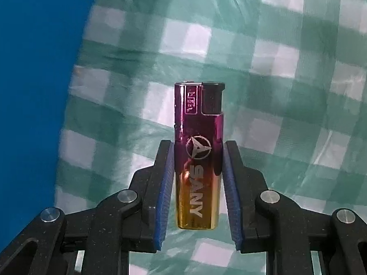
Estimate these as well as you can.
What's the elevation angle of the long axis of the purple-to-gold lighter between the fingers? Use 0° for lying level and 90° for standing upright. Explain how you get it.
Ends: upper (200, 82); lower (195, 229)
Axis, lower to upper (right, down, forward): x=0.02, y=-0.95, z=-0.30
Up: x=-0.11, y=0.22, z=-0.97
Result: 5°
